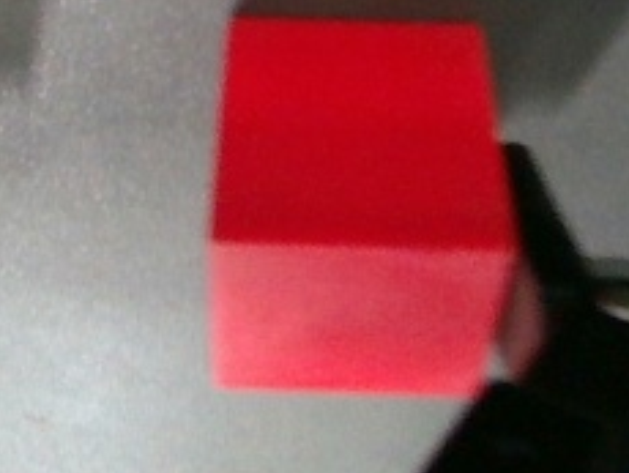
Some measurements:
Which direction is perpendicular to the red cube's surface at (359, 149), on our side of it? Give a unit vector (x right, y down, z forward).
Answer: x=0.02, y=-0.56, z=-0.83
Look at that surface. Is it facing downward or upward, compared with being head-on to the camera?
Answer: Up.
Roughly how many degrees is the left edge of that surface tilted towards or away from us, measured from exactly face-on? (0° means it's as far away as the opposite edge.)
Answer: Towards by 3 deg.
